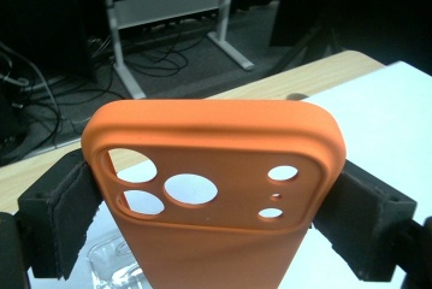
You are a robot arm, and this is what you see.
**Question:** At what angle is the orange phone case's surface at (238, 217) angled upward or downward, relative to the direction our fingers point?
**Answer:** 22° downward

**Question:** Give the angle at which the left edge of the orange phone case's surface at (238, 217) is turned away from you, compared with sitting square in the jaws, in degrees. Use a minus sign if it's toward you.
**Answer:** 8

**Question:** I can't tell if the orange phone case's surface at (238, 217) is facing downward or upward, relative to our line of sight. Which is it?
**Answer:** downward

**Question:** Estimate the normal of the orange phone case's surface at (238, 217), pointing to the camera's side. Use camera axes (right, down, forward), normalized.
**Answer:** x=-0.02, y=0.64, z=-0.77

